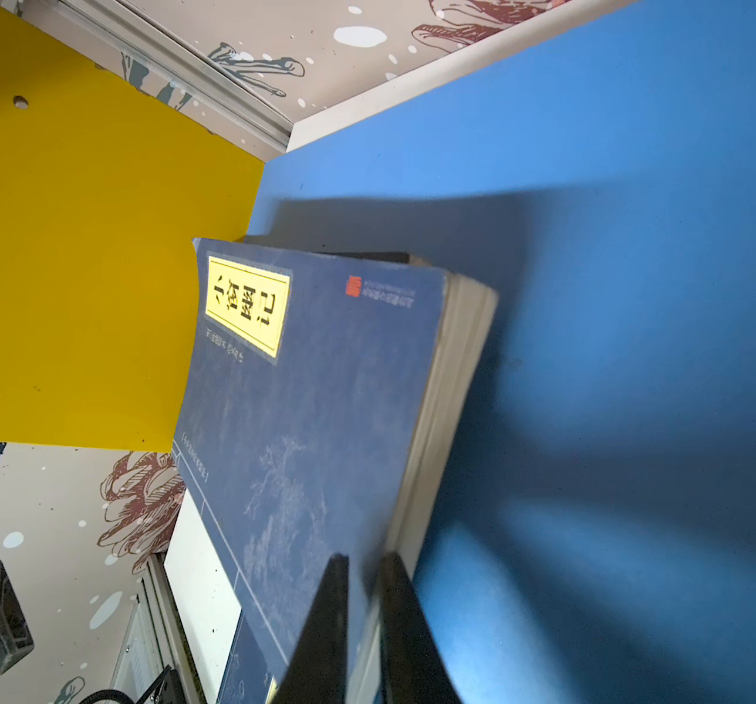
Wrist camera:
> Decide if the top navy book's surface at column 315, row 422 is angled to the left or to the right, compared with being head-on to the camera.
left
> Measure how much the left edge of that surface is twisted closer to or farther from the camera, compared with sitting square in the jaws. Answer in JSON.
{"direction": "farther", "degrees": 53}
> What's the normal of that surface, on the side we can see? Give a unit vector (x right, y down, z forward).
(-0.77, -0.12, -0.63)
